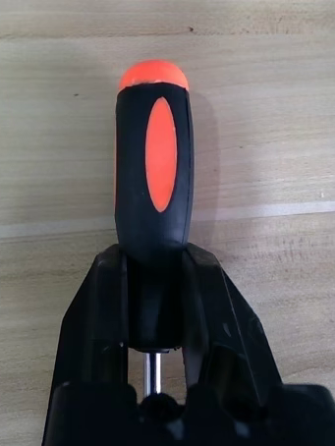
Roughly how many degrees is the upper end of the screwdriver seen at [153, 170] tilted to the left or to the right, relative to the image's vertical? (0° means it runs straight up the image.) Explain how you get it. Ends: upper [156, 60]; lower [149, 272]
Result: to the right by 2 deg
